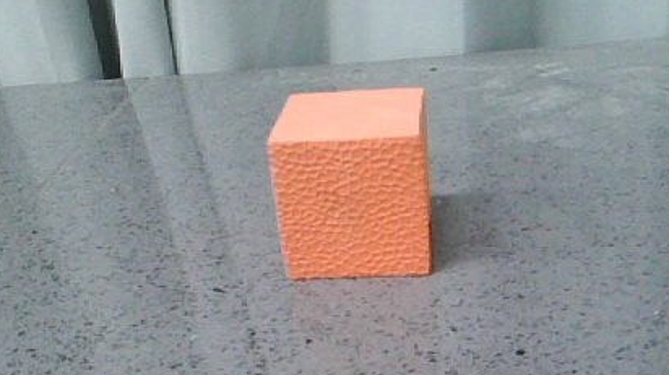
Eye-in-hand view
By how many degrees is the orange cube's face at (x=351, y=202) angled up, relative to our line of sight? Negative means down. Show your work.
Normal (right, down, forward): (-0.11, 0.41, -0.90)
Result: -25

